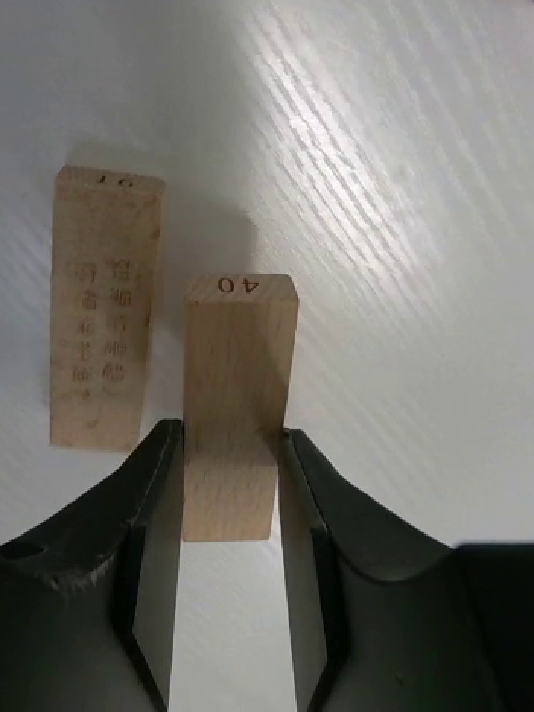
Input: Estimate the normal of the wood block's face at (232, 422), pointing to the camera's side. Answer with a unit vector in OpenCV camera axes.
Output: (0.12, 0.48, -0.87)
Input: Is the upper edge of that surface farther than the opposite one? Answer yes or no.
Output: No.
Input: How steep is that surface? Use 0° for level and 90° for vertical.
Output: 1 deg.
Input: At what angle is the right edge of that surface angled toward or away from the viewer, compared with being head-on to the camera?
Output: Away by 5 deg.
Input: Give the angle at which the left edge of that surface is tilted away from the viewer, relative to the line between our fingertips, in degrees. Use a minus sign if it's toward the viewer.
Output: -4
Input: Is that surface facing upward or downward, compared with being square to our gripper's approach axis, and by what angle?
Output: Up by 20 deg.
